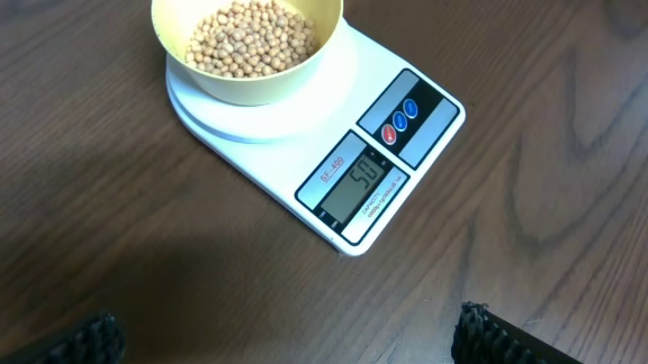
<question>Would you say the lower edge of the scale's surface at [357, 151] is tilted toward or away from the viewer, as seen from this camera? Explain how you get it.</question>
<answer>Normal (right, down, forward): [0.17, -0.33, -0.93]
Result: toward</answer>
